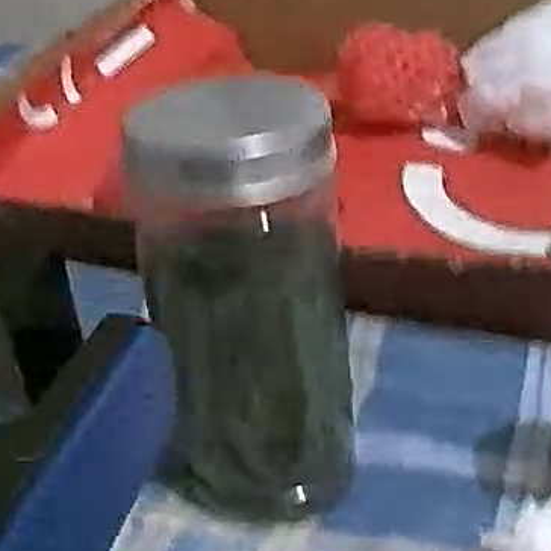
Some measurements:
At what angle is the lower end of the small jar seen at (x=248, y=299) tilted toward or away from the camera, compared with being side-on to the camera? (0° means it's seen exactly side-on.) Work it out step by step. Ends: lower (x=279, y=520); upper (x=228, y=77)
Axis, upper to lower (right, down, forward): [0.07, 0.87, 0.49]
Result: Away from the camera by 33°
